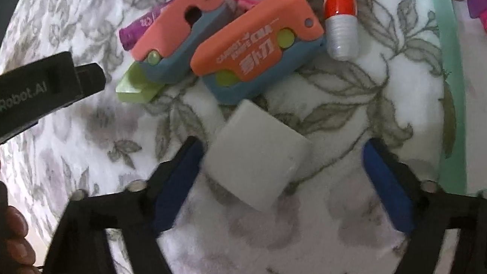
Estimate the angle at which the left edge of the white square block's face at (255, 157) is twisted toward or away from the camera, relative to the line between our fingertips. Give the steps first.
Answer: Normal (right, down, forward): x=-0.14, y=0.05, z=-0.99
Line between the fingertips: x=0.99, y=0.02, z=-0.16
Result: 1° toward the camera.
